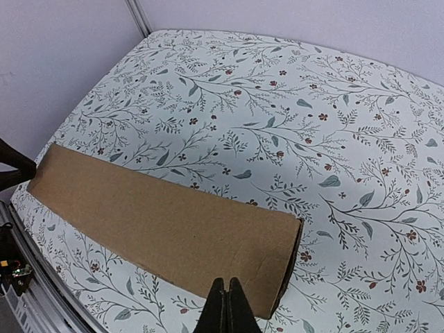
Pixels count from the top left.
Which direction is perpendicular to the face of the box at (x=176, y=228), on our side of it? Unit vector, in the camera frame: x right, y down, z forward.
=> [-0.19, -0.53, -0.83]
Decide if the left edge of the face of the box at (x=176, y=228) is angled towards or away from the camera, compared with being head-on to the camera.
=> Away.
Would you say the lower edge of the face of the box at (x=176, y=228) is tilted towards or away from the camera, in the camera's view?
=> Towards.
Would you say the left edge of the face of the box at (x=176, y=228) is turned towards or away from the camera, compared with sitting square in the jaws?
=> Away.
